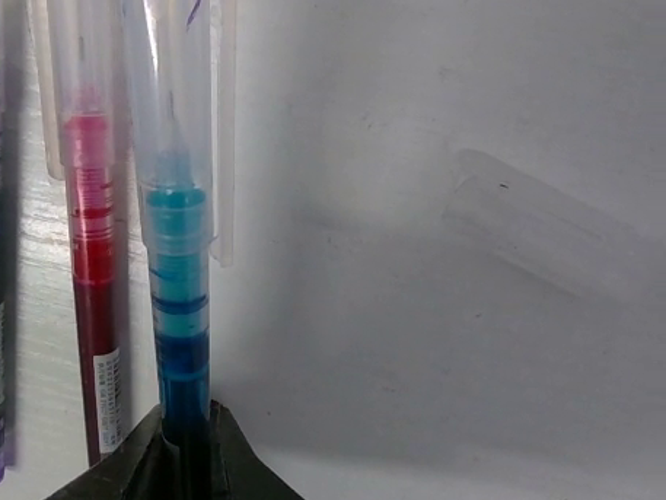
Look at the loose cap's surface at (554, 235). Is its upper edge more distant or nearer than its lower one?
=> Nearer.
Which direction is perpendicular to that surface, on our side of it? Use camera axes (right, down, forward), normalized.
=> x=0.05, y=0.34, z=-0.94
